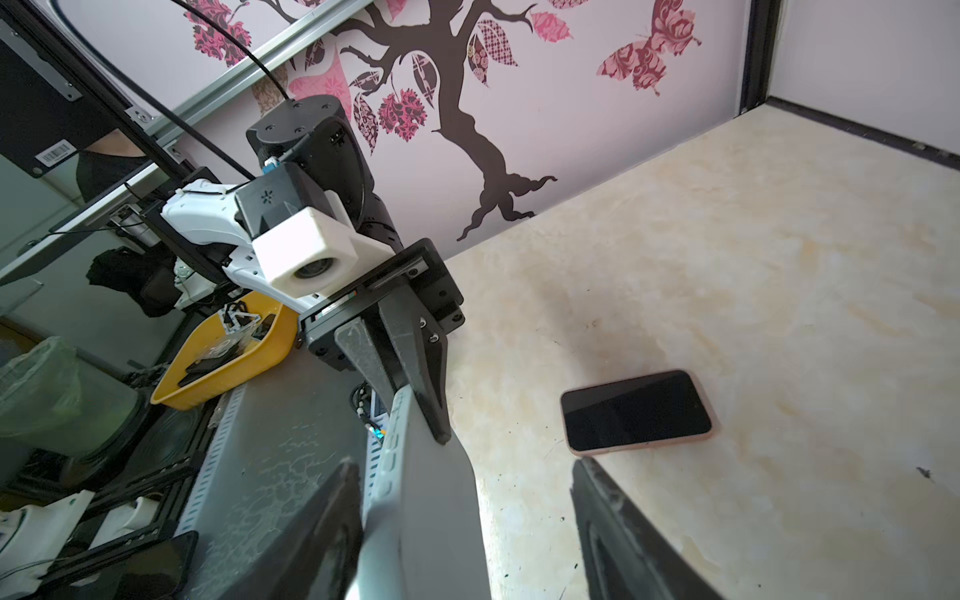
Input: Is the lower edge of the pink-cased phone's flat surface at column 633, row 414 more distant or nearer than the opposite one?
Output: nearer
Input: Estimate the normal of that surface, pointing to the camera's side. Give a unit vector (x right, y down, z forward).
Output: x=-0.39, y=-0.63, z=-0.67
